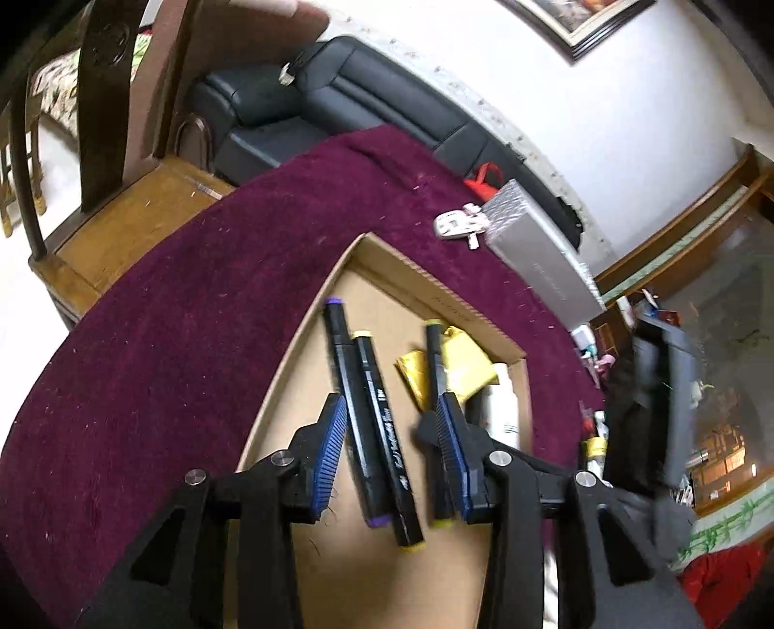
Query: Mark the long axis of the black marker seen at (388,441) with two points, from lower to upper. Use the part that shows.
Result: (417,549) and (361,331)
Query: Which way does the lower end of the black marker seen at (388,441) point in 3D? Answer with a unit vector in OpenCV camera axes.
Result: (0.24, 0.87, -0.44)
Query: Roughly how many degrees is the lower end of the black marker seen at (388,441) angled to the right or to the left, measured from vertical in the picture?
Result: To the right by 14°
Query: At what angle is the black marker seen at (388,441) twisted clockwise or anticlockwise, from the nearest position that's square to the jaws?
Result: Anticlockwise by 18°
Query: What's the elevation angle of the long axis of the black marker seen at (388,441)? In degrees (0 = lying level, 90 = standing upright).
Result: 1°
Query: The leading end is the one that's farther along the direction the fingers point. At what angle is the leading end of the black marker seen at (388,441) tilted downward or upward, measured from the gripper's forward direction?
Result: Upward by 50°
